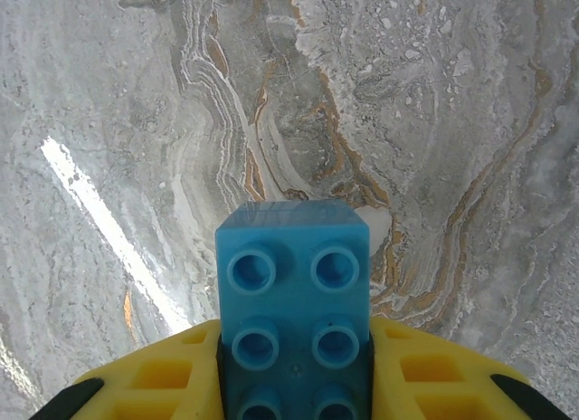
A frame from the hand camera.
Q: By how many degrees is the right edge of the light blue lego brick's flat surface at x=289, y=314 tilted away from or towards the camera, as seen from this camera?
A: 0°.
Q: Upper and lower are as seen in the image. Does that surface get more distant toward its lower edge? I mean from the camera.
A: Yes.
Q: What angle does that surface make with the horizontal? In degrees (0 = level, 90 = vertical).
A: 2°.
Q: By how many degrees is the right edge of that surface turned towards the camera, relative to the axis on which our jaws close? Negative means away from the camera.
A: 0
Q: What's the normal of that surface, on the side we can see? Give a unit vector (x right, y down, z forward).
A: (-0.01, 0.11, -0.99)
